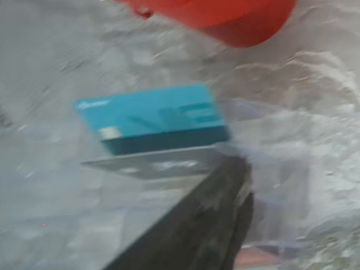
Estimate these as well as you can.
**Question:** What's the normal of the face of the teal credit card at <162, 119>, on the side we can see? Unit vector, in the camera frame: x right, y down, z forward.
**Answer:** x=-0.49, y=0.64, z=-0.59

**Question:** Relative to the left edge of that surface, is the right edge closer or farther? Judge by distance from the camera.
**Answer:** Closer.

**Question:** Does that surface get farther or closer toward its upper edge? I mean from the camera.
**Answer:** Closer.

